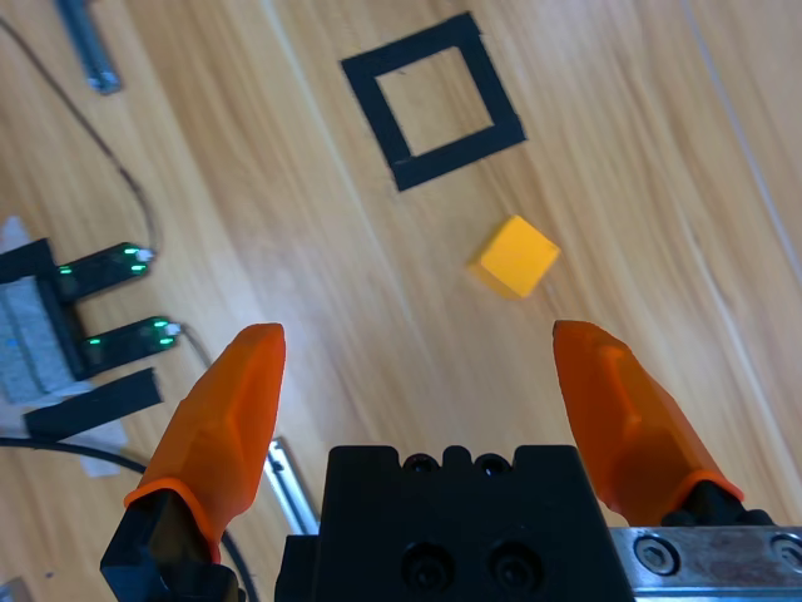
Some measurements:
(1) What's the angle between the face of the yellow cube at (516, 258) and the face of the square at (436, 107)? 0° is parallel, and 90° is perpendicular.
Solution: 2 degrees
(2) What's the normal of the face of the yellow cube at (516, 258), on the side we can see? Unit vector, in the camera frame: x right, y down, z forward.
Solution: [0.06, -0.04, -1.00]
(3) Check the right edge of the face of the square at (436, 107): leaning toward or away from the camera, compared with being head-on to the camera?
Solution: Away
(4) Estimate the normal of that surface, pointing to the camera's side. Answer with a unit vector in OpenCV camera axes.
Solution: [0.09, -0.04, -1.00]
